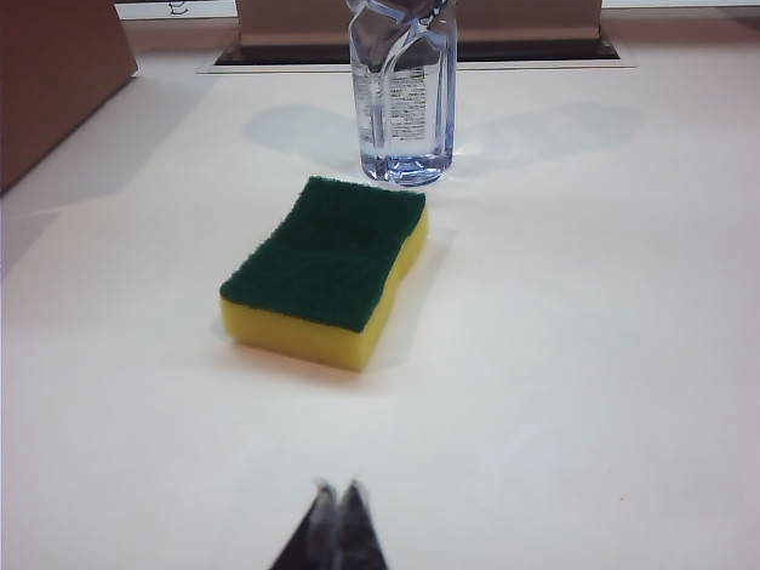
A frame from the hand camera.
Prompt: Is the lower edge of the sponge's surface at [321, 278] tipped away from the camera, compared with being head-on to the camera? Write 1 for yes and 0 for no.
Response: 0

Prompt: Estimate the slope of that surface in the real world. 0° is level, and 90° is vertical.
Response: 3 deg

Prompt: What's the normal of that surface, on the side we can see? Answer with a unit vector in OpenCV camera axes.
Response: (-0.01, -0.73, -0.69)

